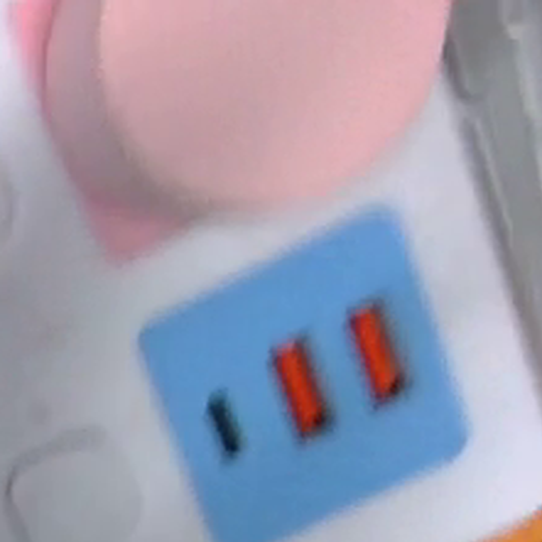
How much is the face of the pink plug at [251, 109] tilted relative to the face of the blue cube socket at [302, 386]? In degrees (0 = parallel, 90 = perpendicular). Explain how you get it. Normal (right, down, forward): [0.37, -0.04, -0.93]
Other normal: [0.48, -0.03, -0.88]
Result: 7°
